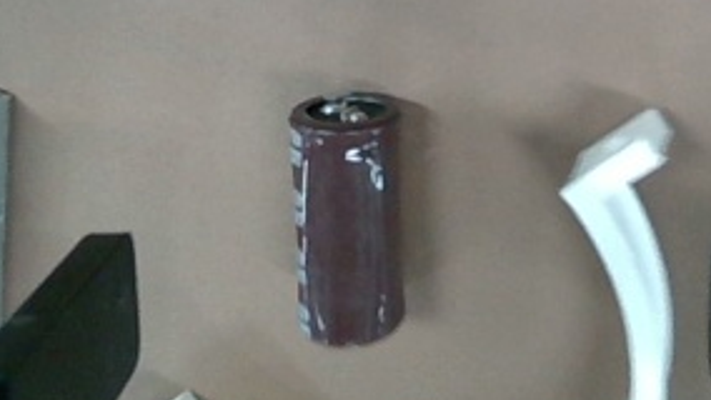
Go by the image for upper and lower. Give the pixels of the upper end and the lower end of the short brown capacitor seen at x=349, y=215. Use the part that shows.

x=344, y=94 and x=354, y=344

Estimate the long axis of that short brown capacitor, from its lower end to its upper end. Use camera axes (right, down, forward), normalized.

[-0.05, -0.93, -0.36]

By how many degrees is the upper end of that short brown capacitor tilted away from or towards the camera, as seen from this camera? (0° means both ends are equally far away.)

22° towards.

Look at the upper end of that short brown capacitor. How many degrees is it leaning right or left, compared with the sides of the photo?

2° left.

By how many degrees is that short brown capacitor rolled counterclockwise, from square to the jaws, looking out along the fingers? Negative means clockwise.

0

